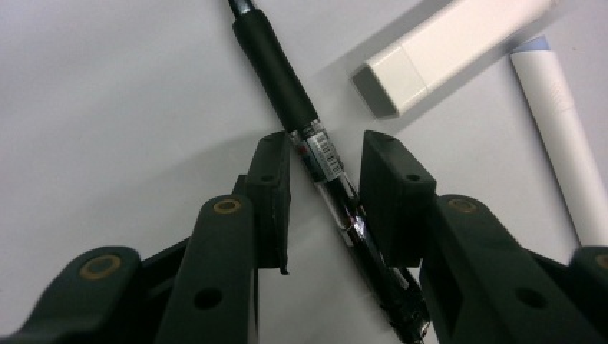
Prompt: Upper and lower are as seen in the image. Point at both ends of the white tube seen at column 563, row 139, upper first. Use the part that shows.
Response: column 528, row 42 and column 603, row 244

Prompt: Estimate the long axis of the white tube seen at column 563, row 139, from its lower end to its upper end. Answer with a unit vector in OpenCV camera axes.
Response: x=-0.44, y=-0.89, z=-0.12

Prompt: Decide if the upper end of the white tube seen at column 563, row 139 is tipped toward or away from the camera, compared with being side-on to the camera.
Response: toward the camera

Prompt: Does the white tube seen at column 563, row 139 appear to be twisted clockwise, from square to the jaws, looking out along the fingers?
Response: no

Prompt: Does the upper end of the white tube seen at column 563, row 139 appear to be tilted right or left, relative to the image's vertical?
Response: left

